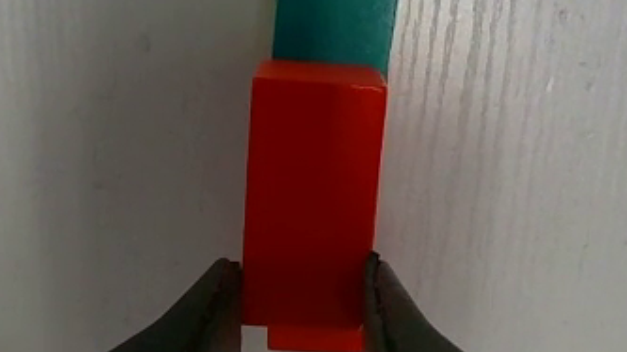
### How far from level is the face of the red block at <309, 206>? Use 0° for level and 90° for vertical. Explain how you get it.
Normal (right, down, forward): (0.00, 0.27, -0.96)
Up: (-0.01, 0.26, -0.97)
Result: 1 degree

